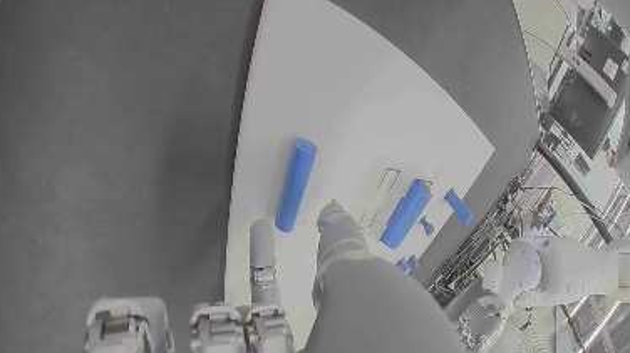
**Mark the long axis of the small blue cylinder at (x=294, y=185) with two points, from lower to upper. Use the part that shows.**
(x=282, y=231) and (x=306, y=140)

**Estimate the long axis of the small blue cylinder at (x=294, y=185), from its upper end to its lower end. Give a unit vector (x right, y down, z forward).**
[-0.33, 0.83, 0.45]

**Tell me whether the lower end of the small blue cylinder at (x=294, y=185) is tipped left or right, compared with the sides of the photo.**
Left.

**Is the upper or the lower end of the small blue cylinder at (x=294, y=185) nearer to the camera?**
Upper.

